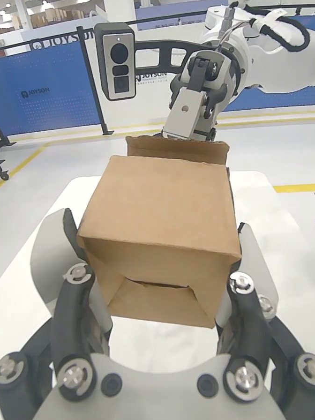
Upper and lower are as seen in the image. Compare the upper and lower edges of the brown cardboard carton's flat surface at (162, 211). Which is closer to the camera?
lower
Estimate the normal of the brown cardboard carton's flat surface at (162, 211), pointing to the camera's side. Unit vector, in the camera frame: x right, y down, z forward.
[0.01, -0.70, -0.71]
